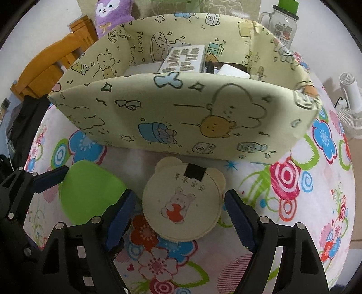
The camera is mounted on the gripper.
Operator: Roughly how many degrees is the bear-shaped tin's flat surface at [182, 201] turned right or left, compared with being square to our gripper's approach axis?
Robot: left by 7 degrees
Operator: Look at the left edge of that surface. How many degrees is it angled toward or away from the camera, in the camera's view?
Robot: away by 4 degrees
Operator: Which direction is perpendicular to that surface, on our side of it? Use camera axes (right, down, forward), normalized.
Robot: x=-0.09, y=-0.40, z=-0.91
